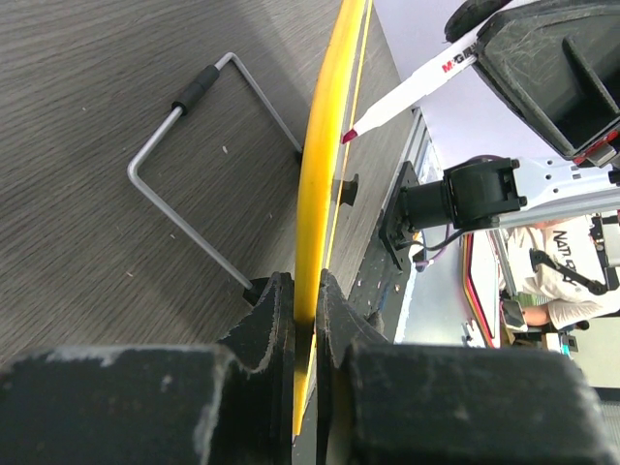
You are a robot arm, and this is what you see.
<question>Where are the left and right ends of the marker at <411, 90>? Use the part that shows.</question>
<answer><341, 142> and <494, 30></answer>
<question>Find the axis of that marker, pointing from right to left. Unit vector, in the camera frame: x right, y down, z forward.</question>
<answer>(-0.79, 0.53, 0.32)</answer>
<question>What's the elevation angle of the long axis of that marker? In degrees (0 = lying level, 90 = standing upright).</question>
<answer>66°</answer>
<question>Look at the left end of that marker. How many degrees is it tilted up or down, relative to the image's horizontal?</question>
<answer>36° down</answer>
